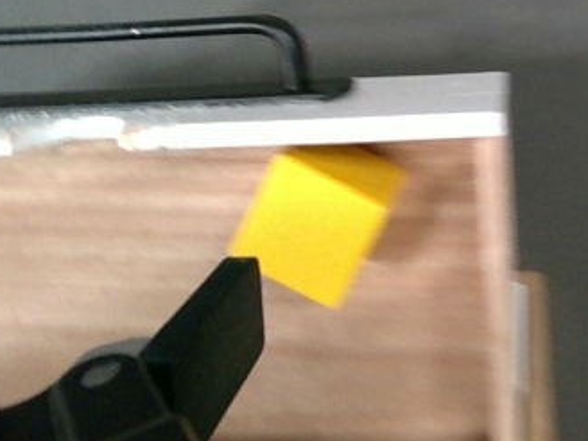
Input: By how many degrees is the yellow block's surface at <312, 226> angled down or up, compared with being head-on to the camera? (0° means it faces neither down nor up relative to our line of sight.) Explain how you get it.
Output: Normal (right, down, forward): x=-0.30, y=0.42, z=-0.85
Result: Down by 27°
